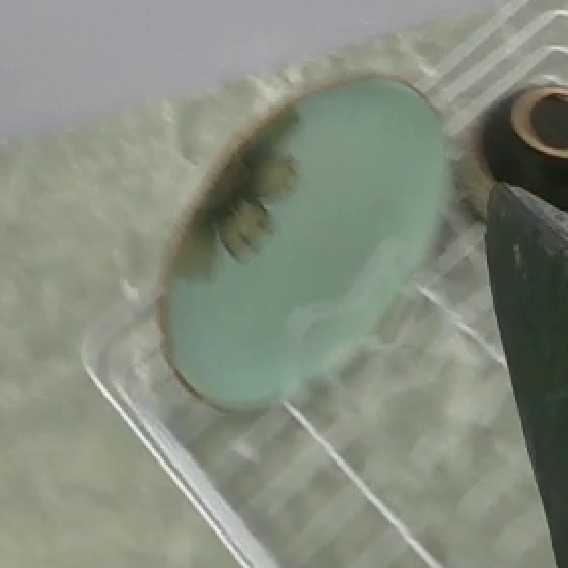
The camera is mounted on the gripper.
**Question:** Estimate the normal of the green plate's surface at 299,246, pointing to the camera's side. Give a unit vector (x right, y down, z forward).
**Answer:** [0.51, 0.39, -0.76]

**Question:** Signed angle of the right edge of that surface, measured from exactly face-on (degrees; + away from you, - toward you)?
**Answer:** 34

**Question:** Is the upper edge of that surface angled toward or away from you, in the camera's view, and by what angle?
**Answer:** 25 deg toward.

